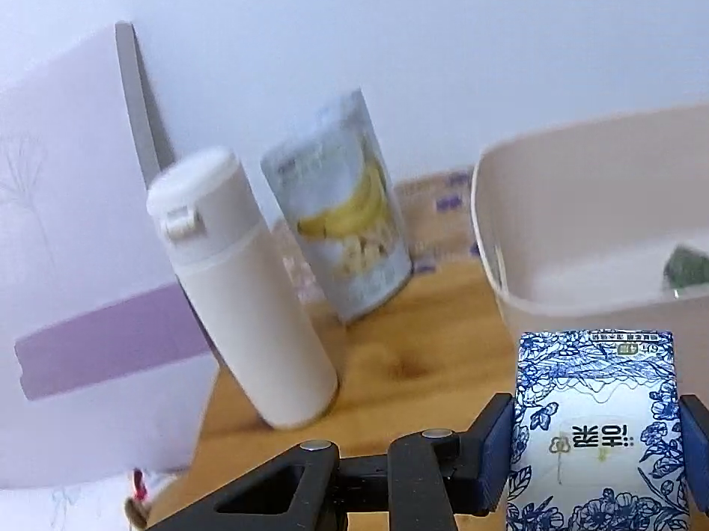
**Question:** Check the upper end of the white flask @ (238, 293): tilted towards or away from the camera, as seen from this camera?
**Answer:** towards

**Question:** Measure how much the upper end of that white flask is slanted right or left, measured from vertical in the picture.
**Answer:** 27 degrees left

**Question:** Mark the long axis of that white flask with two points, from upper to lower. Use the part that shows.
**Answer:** (179, 160) and (311, 420)

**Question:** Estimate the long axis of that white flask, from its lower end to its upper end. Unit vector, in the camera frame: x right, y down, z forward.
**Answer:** x=-0.32, y=-0.81, z=-0.50

